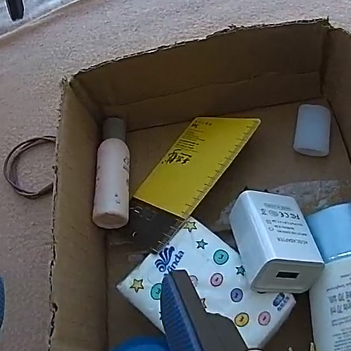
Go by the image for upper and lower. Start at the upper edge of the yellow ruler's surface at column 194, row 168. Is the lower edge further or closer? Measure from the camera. Closer
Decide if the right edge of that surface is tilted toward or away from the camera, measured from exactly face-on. Toward the camera
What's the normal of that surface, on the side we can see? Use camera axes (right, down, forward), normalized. x=-0.46, y=-0.65, z=-0.61
